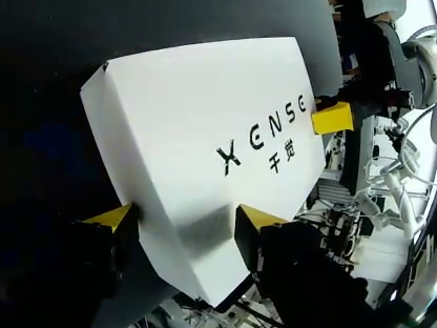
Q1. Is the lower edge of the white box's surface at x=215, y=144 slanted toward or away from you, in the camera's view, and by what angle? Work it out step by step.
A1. Normal (right, down, forward): x=0.70, y=0.10, z=-0.71
Result: away by 2 degrees

